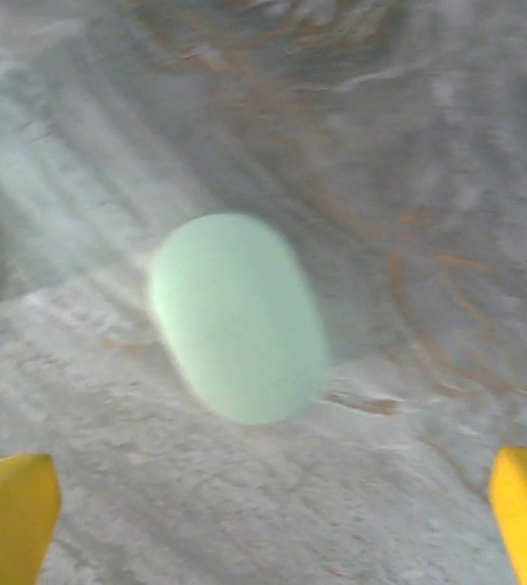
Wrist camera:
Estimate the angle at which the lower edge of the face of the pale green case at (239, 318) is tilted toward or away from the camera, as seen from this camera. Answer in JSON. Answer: {"direction": "away", "degrees": 15}
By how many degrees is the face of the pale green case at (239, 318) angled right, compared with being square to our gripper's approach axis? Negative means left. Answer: 0
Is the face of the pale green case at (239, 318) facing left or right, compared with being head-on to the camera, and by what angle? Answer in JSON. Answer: {"direction": "left", "degrees": 3}
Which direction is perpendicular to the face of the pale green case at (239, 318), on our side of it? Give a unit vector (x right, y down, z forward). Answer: [-0.01, 0.21, -0.98]
